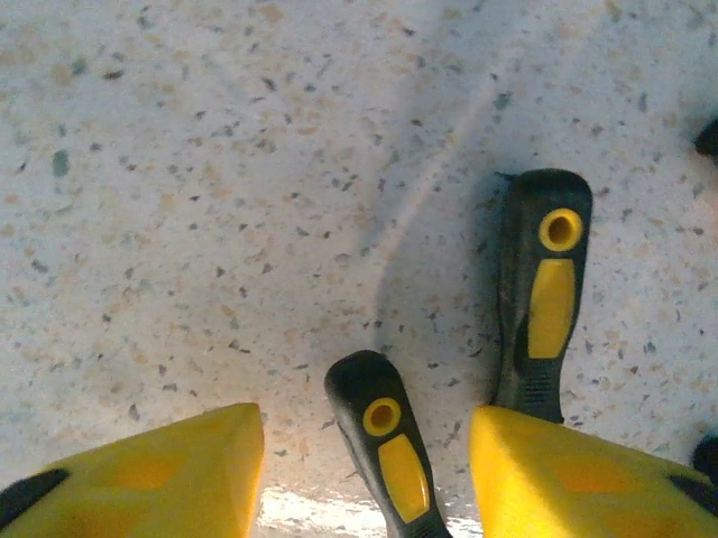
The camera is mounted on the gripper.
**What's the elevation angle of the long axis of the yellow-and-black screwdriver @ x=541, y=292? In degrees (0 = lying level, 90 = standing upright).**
5°

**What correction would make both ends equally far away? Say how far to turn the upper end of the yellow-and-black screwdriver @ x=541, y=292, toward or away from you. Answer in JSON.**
{"turn": "away", "degrees": 18}

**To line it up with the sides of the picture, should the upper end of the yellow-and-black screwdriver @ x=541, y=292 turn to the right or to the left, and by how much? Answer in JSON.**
{"turn": "left", "degrees": 6}

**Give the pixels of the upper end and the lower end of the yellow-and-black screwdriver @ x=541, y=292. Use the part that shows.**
x=553, y=169 and x=528, y=416

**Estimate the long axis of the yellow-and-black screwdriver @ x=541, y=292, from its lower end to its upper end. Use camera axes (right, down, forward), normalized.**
x=-0.01, y=-0.97, z=-0.26

